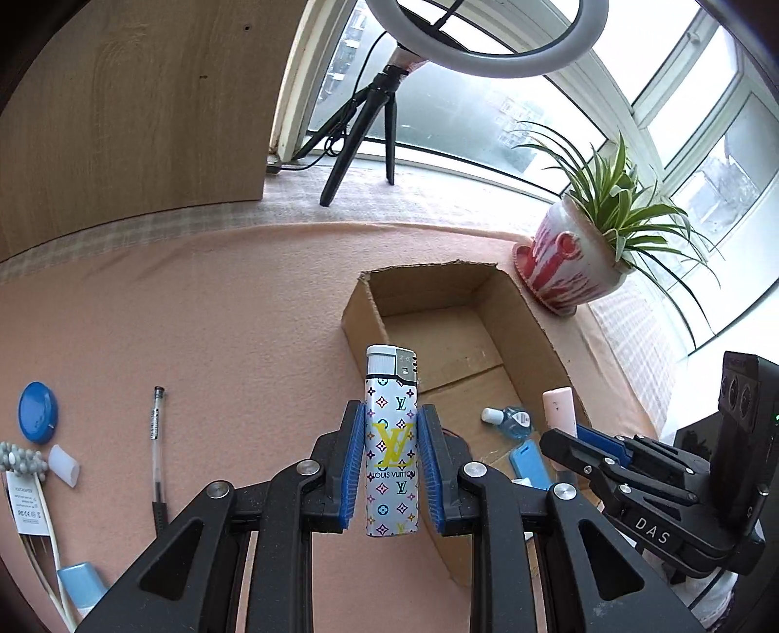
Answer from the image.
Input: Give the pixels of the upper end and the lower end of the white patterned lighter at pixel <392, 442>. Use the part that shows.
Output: <392, 345> and <392, 537>
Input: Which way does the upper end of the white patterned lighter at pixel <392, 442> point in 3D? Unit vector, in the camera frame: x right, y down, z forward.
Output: x=0.01, y=-0.91, z=0.42
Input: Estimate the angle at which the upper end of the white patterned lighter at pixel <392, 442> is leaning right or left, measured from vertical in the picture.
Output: 0 degrees.
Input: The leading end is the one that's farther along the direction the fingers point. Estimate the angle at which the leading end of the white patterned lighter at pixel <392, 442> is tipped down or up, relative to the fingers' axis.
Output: 53 degrees up.
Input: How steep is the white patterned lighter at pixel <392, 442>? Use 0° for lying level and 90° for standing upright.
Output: 10 degrees.
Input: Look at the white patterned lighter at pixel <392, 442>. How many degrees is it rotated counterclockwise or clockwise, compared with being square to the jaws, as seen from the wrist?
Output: 0 degrees.
